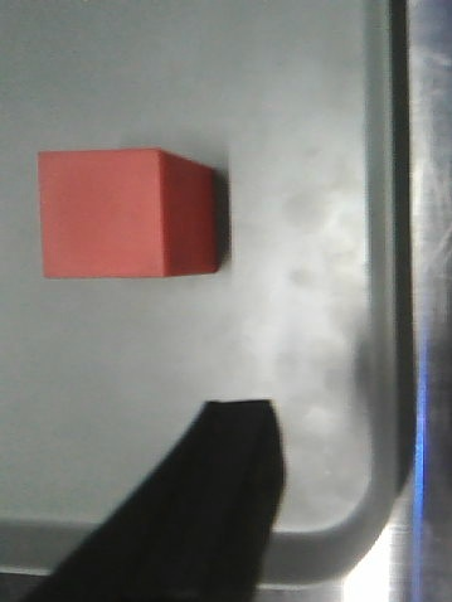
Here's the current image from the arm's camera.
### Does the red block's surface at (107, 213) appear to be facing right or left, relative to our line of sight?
Left

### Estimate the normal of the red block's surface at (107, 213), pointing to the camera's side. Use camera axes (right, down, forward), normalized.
(-0.41, 0.04, -0.91)

